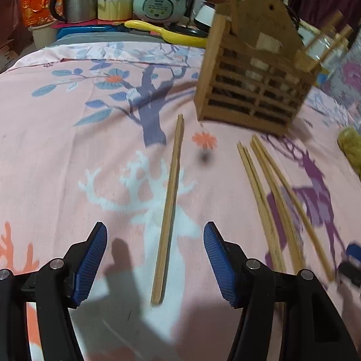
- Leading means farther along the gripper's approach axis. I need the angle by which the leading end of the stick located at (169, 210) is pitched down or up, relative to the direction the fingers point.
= up by 38 degrees
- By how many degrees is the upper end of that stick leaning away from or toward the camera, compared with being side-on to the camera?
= away from the camera by 36 degrees
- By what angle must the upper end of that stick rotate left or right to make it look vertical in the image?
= turn it left by 8 degrees
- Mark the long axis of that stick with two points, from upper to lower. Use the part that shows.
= (180, 113) and (154, 305)
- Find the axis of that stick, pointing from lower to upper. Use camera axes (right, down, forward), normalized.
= [0.08, -0.80, 0.60]
